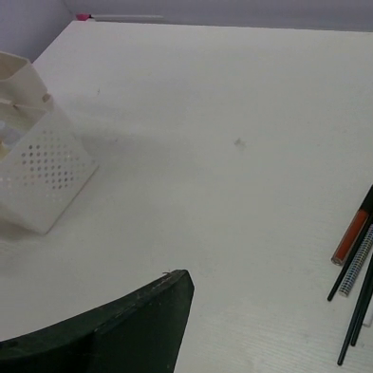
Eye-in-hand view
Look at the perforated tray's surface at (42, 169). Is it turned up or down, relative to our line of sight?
down
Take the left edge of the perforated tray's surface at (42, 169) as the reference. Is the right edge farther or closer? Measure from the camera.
farther
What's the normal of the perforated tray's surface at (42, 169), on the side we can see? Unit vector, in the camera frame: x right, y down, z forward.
x=0.80, y=0.20, z=-0.57
